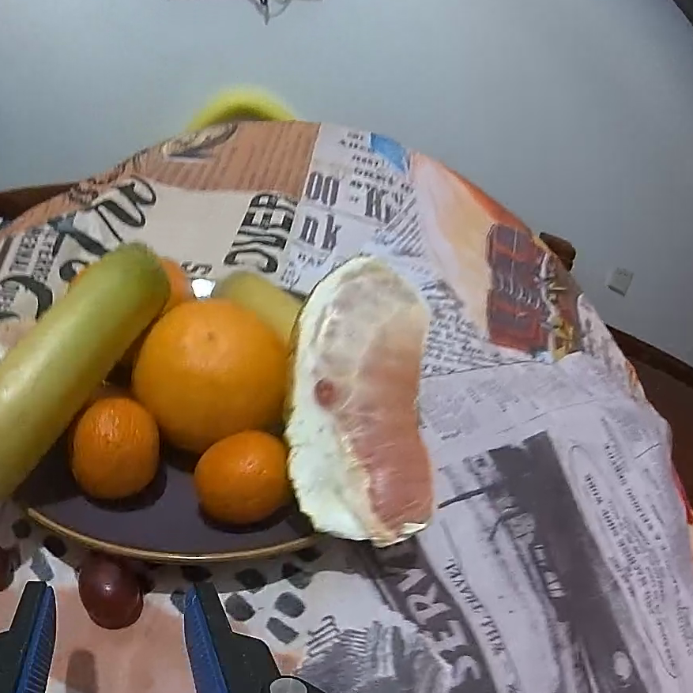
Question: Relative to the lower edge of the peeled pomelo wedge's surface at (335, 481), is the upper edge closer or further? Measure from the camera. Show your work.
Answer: Normal (right, down, forward): [0.31, -0.54, -0.79]
Result: Further

